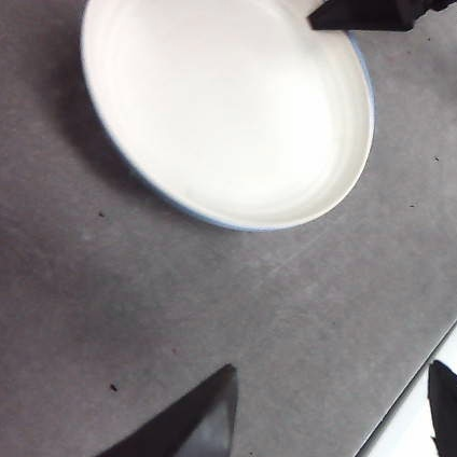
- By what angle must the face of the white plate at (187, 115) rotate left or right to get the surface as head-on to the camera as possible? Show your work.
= Normal (right, down, forward): x=0.25, y=-0.17, z=-0.95
Result: turn it left by 12°
